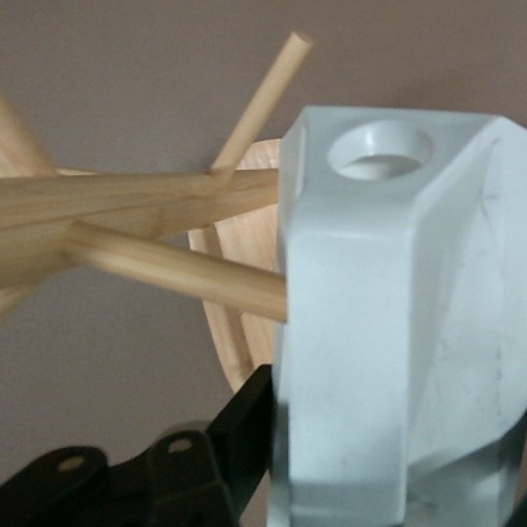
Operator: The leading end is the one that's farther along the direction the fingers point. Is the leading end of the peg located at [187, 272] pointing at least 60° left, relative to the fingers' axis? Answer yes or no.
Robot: Yes
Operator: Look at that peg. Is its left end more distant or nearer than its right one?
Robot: More distant
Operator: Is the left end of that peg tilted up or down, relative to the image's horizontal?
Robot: Up
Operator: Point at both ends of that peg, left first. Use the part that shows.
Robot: [68, 237] and [291, 301]
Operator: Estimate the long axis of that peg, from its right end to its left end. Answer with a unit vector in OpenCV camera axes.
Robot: x=-0.82, y=-0.24, z=0.51
